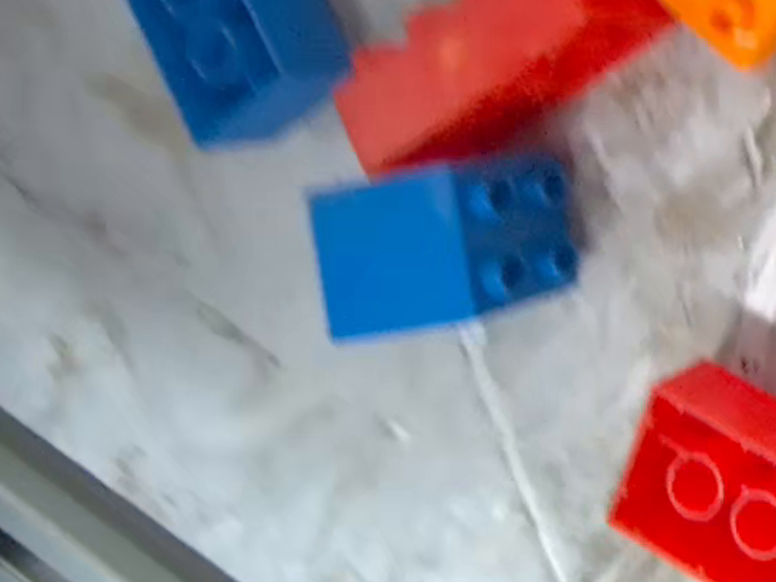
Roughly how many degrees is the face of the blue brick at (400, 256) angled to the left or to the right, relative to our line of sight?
Left by 46 deg.

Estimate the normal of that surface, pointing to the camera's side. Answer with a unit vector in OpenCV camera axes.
[-0.72, 0.18, -0.67]

